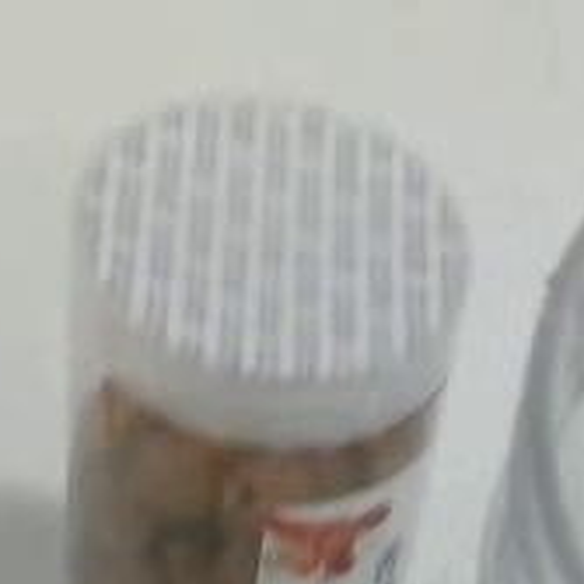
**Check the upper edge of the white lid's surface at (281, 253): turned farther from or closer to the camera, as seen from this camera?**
Farther

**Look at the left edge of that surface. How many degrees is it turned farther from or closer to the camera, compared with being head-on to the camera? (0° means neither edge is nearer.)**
Closer by 9°

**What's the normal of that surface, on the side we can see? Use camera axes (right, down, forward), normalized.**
x=0.11, y=-0.71, z=-0.69

